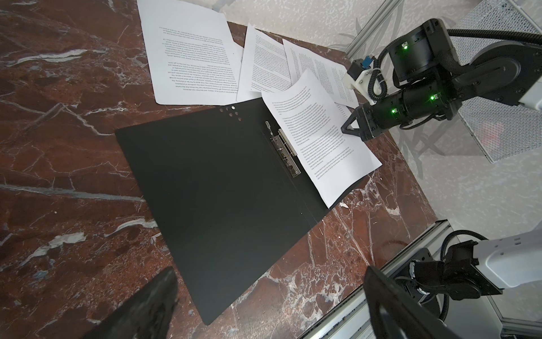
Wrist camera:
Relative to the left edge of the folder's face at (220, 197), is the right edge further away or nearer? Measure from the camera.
further away
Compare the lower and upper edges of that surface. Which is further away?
the upper edge
